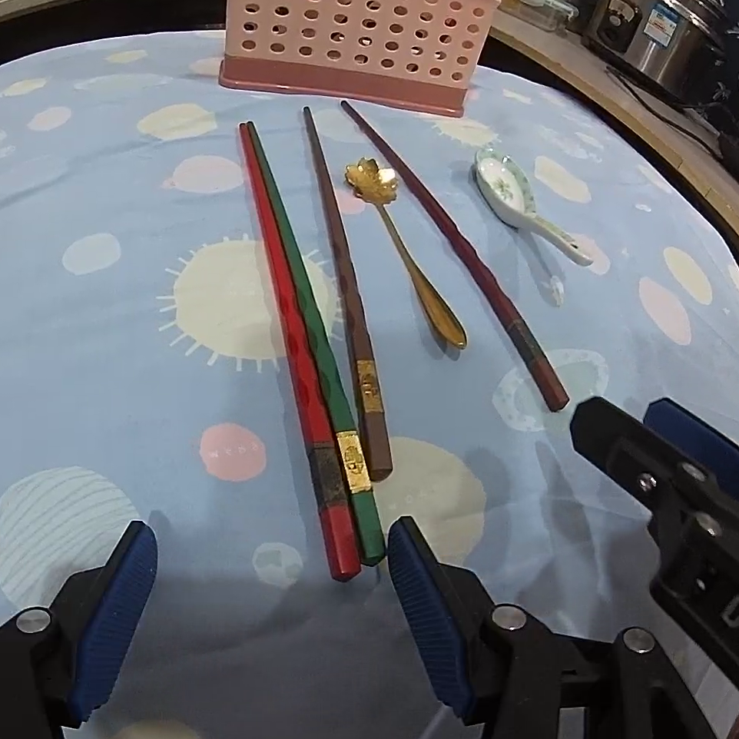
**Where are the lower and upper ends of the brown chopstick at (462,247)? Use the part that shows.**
(562,409) and (341,101)

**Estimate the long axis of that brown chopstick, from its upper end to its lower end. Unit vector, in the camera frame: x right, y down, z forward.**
x=0.35, y=0.81, z=-0.47

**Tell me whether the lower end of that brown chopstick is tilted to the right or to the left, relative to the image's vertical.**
Right

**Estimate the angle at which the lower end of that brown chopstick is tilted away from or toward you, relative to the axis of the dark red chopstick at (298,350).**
5 degrees away

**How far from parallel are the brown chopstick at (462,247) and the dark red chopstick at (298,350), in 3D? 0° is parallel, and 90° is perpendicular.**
6 degrees

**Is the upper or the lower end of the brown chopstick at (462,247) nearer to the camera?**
Lower

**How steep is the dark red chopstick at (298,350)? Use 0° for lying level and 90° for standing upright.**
1 degree

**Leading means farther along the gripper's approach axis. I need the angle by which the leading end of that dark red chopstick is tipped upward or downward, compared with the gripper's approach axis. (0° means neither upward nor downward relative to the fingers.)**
44 degrees up

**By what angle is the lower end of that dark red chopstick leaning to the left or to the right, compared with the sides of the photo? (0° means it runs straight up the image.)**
13 degrees right

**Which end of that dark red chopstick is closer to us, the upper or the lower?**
Lower

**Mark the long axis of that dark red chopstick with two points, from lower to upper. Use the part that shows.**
(349,580) and (241,123)

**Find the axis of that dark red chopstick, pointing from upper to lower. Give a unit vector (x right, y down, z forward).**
x=0.26, y=0.82, z=-0.51

